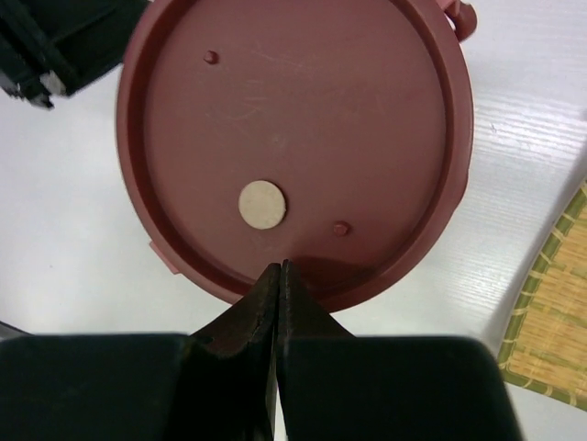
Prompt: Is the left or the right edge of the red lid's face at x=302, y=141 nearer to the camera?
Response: right

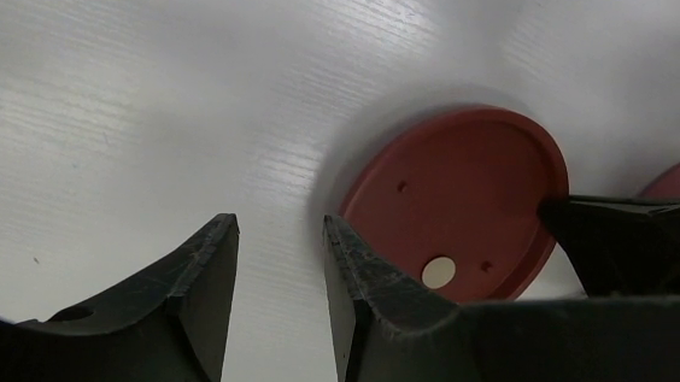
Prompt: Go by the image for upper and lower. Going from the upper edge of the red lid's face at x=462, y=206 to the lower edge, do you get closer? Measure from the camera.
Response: no

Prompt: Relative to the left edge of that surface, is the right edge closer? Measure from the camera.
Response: no

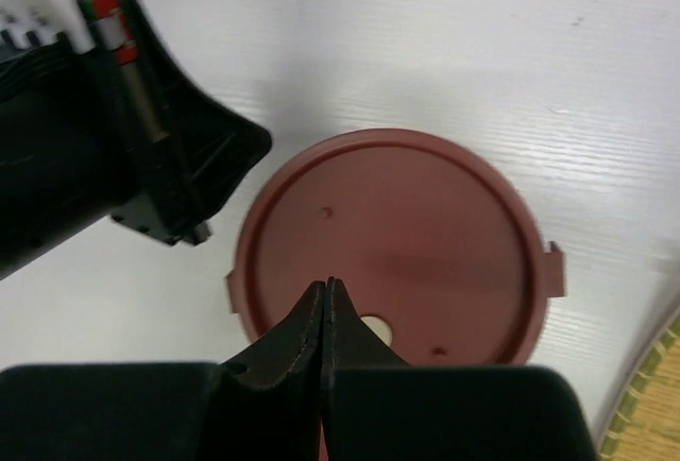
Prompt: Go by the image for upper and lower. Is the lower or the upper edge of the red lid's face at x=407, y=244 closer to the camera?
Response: upper

